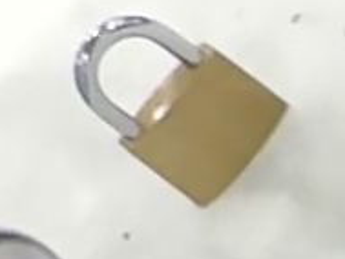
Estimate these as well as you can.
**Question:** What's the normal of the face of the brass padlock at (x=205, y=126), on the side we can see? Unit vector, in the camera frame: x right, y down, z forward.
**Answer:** [0.29, 0.31, -0.90]

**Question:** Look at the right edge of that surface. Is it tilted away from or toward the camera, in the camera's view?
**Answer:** away

